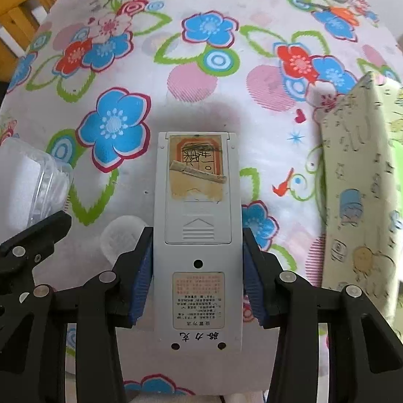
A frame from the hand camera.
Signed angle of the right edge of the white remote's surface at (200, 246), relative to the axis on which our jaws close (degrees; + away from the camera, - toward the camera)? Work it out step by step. Normal (right, down, forward): (0.02, -0.20, -0.98)
Line between the fingertips: (1.00, 0.00, 0.02)
Result: 0
